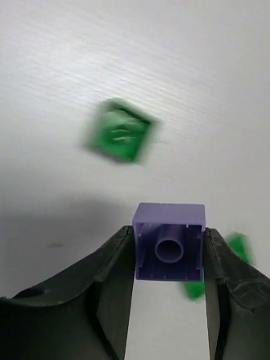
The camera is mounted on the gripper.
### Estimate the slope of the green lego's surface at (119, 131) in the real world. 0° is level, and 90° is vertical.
13°

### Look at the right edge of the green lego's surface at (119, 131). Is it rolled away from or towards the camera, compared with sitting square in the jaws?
away

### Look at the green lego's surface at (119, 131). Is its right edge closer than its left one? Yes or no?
no

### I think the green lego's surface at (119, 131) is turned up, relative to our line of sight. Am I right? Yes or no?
no

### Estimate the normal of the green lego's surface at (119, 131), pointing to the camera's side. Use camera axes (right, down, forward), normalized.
x=0.33, y=0.34, z=-0.88

